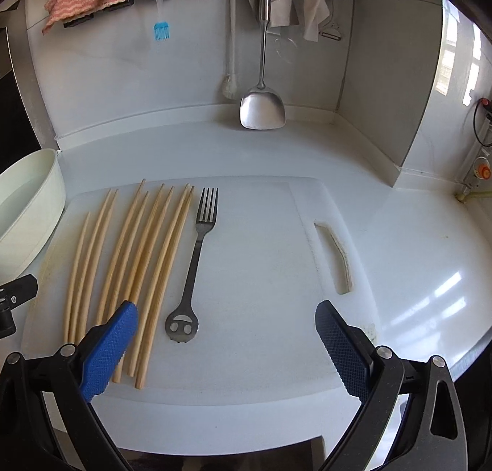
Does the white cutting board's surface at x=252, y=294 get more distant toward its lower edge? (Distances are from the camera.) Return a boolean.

False

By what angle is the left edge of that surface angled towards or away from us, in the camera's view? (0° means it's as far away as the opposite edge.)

Towards us by 7°

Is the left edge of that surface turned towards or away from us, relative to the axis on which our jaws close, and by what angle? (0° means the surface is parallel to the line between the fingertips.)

0°

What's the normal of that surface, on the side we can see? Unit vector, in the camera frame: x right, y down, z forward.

(0.07, -0.62, -0.78)

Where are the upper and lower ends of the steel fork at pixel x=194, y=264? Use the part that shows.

x=213, y=187 and x=178, y=341

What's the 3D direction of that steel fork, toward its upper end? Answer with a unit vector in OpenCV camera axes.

(0.07, -0.78, 0.62)

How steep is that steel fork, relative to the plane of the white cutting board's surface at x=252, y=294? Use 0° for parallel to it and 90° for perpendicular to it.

0°

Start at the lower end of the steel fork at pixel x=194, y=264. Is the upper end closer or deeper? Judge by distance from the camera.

Deeper

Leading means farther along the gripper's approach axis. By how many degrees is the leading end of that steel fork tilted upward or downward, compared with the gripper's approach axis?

Upward by 40°

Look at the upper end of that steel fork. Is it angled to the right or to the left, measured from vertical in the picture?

To the right

